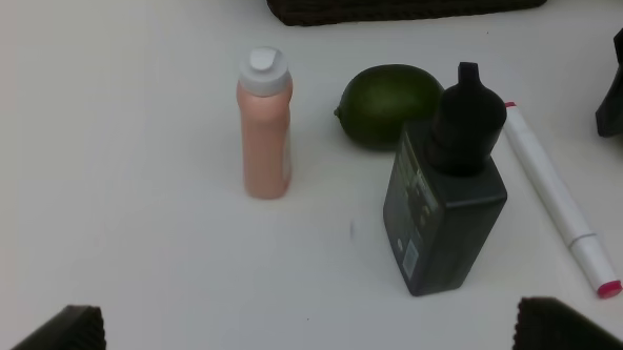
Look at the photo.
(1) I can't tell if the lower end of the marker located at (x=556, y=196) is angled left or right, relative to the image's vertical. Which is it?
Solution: right
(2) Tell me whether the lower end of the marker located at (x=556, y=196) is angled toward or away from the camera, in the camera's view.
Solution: toward the camera
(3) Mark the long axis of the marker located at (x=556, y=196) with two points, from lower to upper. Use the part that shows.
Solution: (x=613, y=295) and (x=503, y=105)
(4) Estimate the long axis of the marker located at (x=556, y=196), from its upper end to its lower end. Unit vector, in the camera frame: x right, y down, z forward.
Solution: (0.24, 0.79, -0.56)
